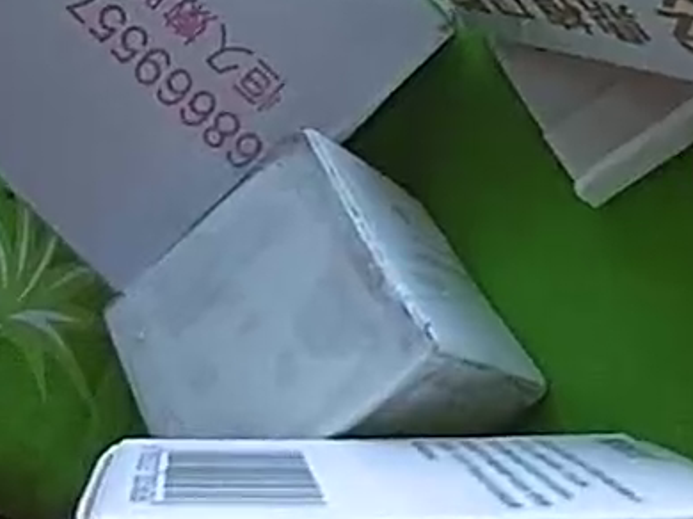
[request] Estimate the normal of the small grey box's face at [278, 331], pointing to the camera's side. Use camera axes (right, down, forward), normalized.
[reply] x=-0.55, y=-0.26, z=-0.79
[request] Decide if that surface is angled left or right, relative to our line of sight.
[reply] Left
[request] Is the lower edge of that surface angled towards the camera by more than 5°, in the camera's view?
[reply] Yes
